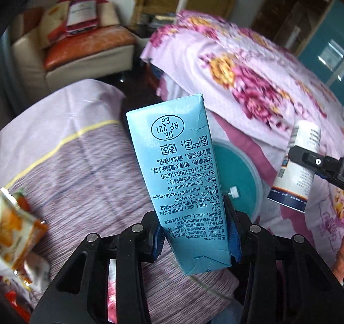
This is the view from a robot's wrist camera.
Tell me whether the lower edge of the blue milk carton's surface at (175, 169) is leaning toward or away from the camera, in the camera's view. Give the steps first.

Normal (right, down, forward): (-0.05, 0.28, -0.96)
Result: Away.

